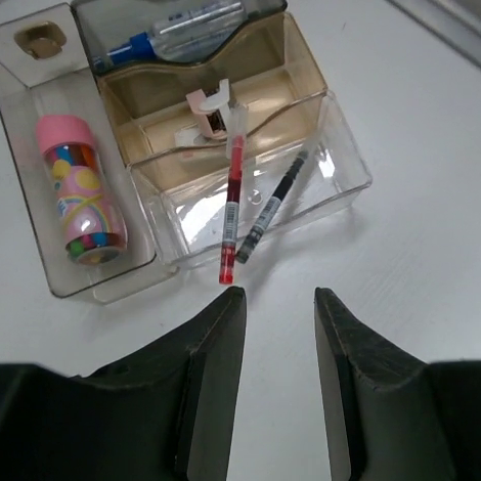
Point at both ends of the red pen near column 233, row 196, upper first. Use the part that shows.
column 239, row 104 and column 227, row 284
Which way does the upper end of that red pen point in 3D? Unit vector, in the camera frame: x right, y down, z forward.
(0.05, -0.93, 0.36)
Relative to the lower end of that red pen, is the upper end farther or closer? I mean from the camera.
Farther.
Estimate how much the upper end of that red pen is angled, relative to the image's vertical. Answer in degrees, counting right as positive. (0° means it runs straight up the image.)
4
